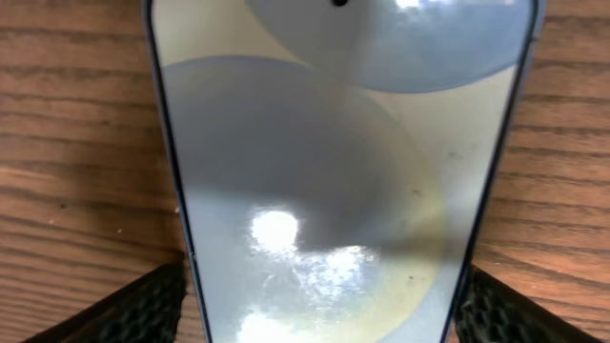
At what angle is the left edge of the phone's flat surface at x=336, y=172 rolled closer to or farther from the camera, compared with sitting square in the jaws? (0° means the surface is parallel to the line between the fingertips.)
0 degrees

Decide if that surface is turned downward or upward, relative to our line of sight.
downward

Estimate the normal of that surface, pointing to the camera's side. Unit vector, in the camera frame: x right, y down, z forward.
[-0.01, 0.43, -0.90]

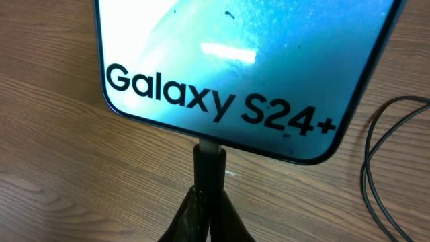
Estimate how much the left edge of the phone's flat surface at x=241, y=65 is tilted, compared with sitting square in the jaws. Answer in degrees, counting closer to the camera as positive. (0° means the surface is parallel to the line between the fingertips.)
-12

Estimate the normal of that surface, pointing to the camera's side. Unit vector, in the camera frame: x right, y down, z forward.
[-0.21, 0.40, -0.89]

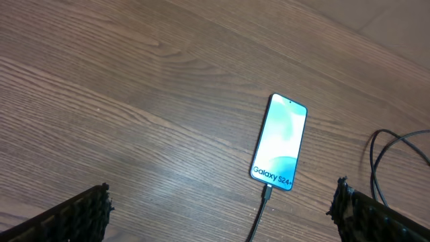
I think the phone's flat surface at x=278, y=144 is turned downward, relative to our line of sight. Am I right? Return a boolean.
false

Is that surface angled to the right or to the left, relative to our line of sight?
to the right

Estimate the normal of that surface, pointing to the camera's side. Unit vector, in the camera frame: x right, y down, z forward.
[0.25, -0.28, -0.93]

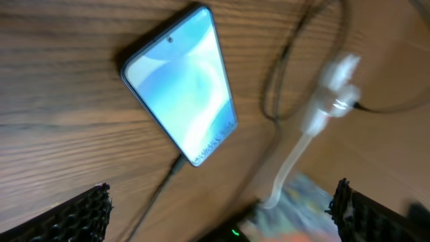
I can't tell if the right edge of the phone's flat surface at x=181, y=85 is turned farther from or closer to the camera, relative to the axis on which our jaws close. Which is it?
farther from the camera

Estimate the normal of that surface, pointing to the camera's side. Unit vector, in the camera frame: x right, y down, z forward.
[0.67, 0.53, -0.52]

